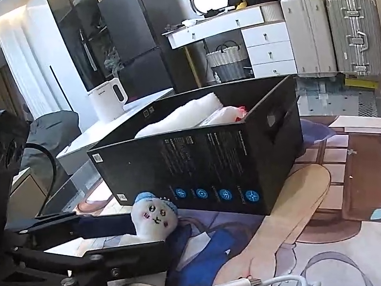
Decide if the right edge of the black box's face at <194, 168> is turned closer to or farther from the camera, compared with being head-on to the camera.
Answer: closer to the camera
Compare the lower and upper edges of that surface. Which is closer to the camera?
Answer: the upper edge
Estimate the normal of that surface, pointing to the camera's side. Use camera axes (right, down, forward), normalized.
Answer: (-0.51, 0.49, -0.71)
